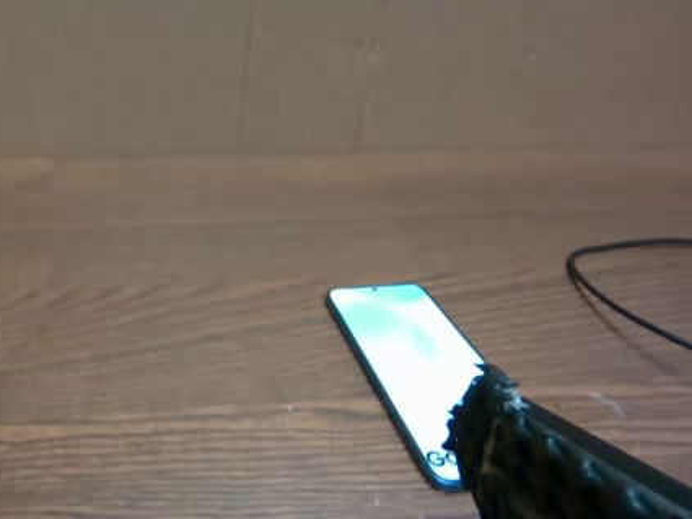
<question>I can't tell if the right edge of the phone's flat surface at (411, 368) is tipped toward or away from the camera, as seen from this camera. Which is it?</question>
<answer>away from the camera</answer>
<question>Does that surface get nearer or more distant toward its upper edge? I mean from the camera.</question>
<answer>more distant</answer>
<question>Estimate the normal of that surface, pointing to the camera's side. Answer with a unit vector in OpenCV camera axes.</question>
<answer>(0.17, -0.83, -0.54)</answer>
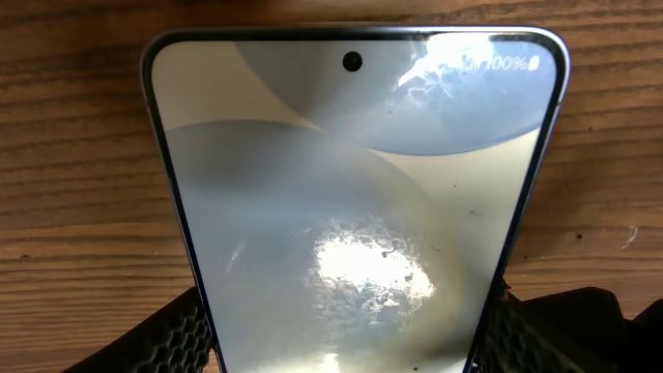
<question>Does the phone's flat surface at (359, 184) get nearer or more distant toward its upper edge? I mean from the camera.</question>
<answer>nearer</answer>
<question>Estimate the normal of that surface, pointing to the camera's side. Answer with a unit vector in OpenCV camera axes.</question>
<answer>(0.00, 0.45, -0.89)</answer>
